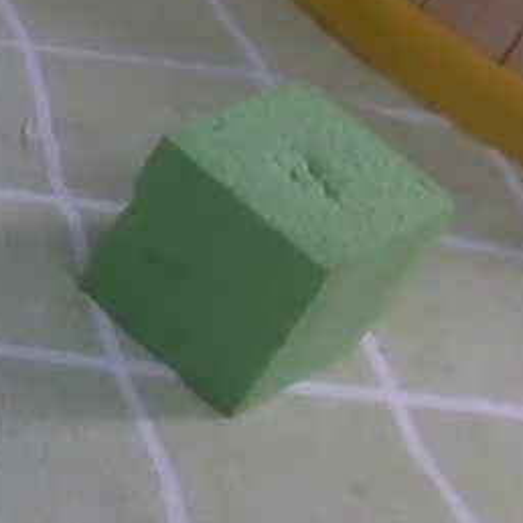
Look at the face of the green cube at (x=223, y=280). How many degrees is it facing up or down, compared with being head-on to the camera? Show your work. Normal (right, down, forward): (-0.54, 0.26, -0.80)
Result: down by 19 degrees
